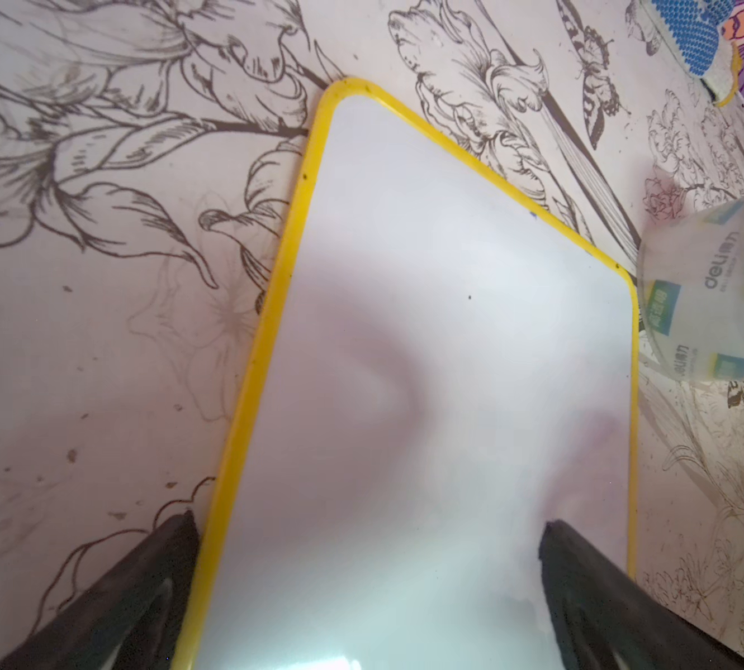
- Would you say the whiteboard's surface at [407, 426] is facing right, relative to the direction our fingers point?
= Yep
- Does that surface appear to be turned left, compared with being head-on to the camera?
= Nope
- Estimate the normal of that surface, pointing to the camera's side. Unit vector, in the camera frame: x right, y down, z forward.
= x=0.50, y=-0.09, z=-0.86
